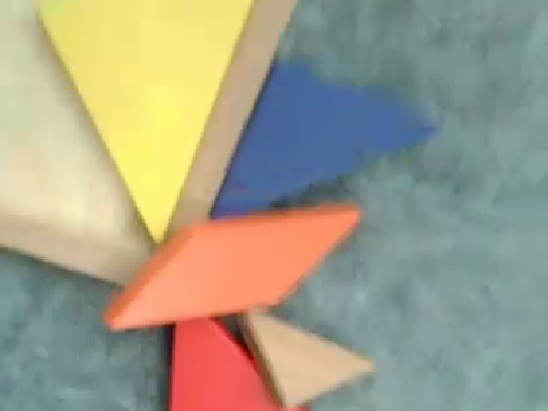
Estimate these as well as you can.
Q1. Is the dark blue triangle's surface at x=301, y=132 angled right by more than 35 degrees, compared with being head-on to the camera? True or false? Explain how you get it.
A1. Normal (right, down, forward): x=0.22, y=0.10, z=-0.97
Result: False

